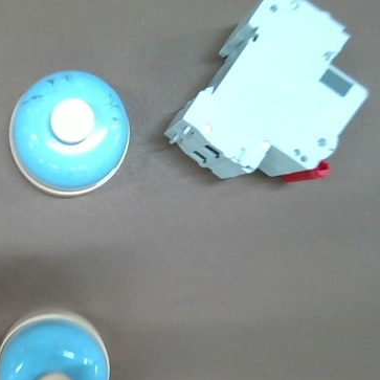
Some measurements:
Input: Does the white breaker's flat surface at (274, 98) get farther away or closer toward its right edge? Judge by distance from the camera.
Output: farther away
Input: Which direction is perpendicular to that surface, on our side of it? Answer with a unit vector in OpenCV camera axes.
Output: [0.32, -0.06, -0.94]
